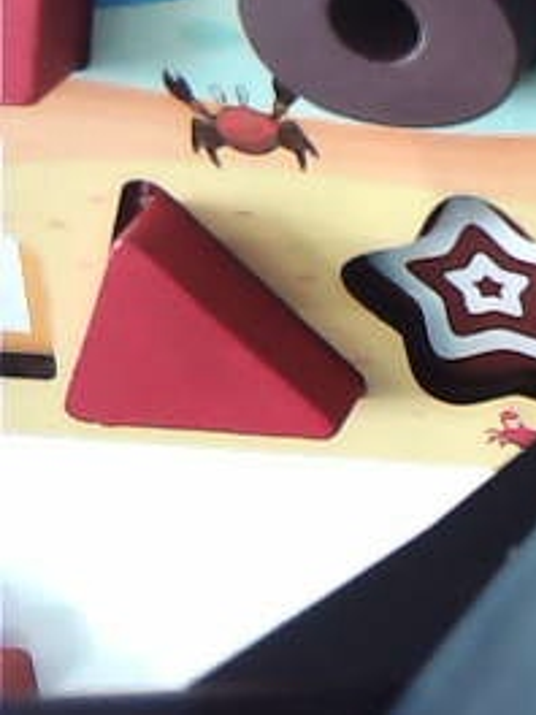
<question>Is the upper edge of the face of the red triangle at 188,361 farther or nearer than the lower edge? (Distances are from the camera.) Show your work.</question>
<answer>Normal (right, down, forward): [-0.41, 0.69, -0.60]
Result: Nearer.</answer>
